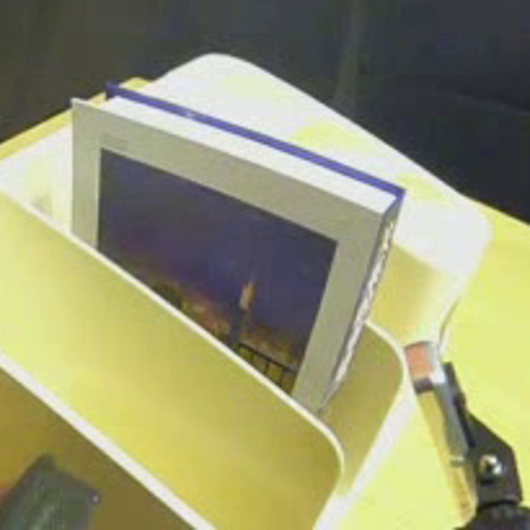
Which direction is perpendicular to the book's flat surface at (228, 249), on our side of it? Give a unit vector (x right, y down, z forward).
x=-0.47, y=0.43, z=-0.77
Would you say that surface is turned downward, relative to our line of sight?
yes
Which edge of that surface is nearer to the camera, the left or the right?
the right edge
